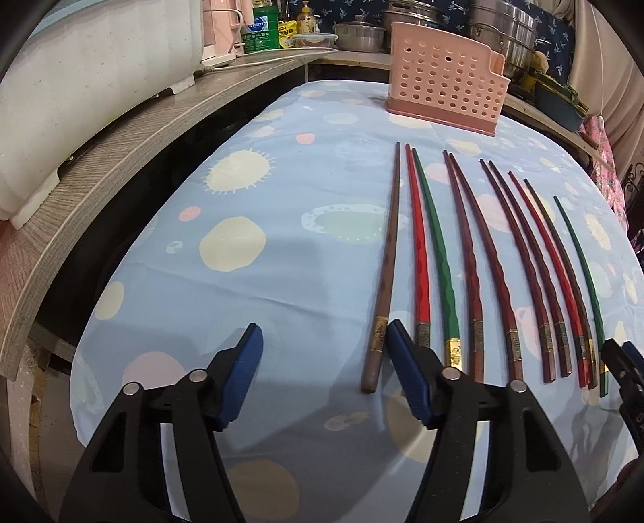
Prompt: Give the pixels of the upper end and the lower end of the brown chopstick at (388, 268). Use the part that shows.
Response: (398, 142) and (366, 393)

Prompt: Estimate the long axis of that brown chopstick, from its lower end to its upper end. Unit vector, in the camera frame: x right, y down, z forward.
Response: [0.26, -0.79, 0.56]

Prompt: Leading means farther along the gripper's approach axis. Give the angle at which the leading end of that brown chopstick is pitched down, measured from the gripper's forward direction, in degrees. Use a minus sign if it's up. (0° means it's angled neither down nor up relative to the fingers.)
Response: -40

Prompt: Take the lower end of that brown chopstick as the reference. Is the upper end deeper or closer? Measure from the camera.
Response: Deeper.

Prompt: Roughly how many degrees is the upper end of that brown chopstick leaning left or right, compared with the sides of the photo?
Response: Right by 7°.

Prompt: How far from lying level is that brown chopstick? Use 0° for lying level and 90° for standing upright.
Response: 0°.

